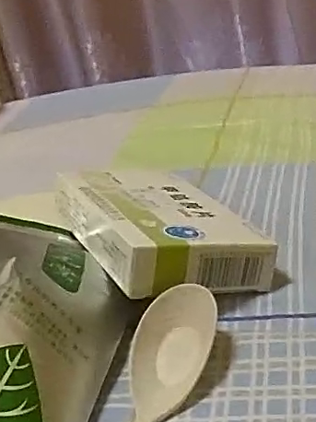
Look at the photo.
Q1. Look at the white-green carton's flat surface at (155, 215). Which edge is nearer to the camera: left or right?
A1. Left

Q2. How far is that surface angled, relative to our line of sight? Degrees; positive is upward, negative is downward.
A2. 71

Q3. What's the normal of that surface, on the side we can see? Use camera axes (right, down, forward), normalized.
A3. x=0.11, y=-0.94, z=-0.32

